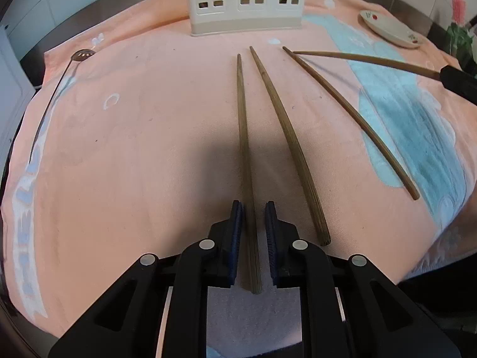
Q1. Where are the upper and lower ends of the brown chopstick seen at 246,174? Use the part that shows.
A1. 238,54 and 256,294

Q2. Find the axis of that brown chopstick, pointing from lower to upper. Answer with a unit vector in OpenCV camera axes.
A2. (-0.05, -0.91, 0.40)

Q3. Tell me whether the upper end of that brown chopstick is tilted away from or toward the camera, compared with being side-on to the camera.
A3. away from the camera

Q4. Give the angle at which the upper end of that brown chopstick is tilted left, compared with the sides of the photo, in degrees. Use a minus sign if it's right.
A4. 4

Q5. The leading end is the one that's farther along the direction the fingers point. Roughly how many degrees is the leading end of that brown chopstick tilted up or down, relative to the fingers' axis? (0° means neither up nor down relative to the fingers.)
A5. up by 45 deg

